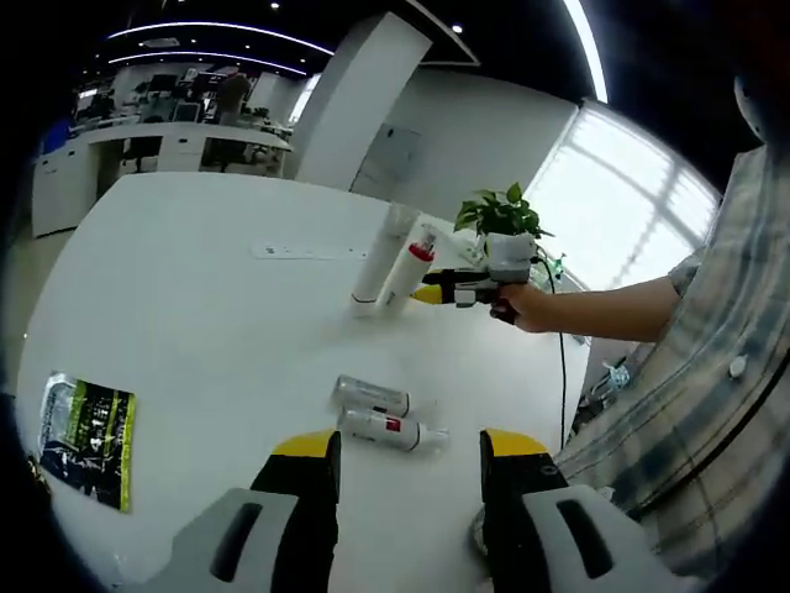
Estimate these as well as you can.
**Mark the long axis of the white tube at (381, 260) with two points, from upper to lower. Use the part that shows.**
(408, 206) and (355, 314)

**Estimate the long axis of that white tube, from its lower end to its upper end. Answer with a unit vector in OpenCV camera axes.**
x=0.42, y=-0.80, z=-0.43

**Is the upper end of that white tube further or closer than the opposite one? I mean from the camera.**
closer

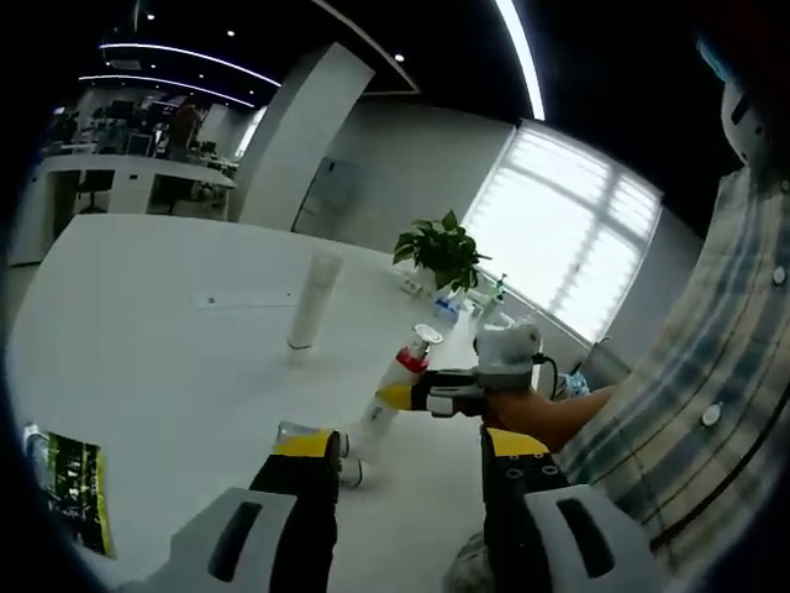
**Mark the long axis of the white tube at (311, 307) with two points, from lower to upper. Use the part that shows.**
(294, 364) and (331, 252)

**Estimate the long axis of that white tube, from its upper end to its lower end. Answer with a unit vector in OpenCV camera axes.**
x=-0.42, y=0.87, z=0.26

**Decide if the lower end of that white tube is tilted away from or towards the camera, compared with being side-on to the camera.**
away

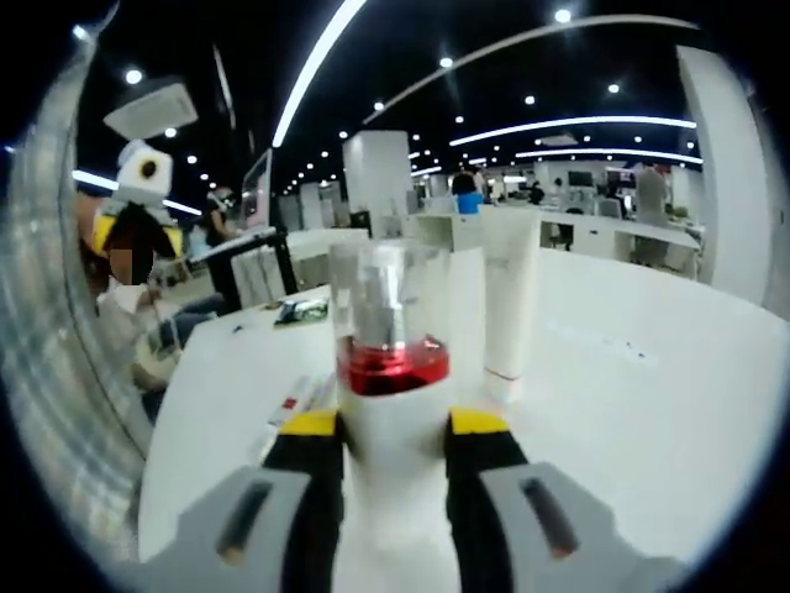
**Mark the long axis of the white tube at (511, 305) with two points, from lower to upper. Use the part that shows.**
(499, 404) and (512, 206)

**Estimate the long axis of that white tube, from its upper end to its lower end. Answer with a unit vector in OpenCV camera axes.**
x=0.09, y=0.94, z=0.31

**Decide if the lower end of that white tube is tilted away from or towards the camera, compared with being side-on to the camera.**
away

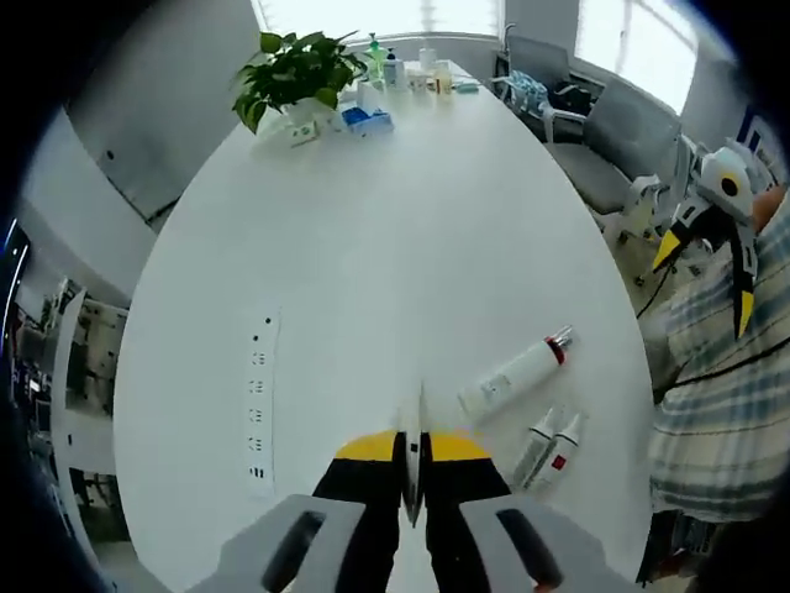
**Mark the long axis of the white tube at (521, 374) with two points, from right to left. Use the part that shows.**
(575, 334) and (463, 410)

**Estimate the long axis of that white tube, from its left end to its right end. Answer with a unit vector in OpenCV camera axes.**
x=0.88, y=-0.47, z=0.06

